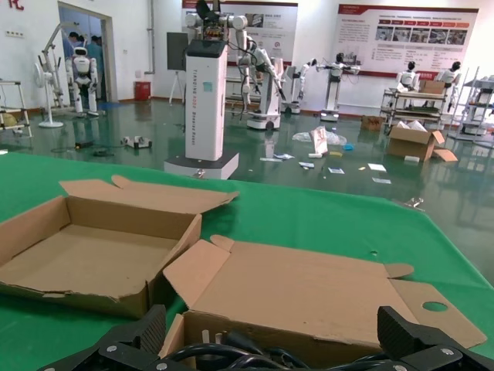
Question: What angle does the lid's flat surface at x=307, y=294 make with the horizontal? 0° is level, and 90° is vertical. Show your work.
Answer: Normal (right, down, forward): x=0.10, y=-0.98, z=-0.16
Up: x=0.06, y=-0.94, z=-0.34
Result: 11 degrees

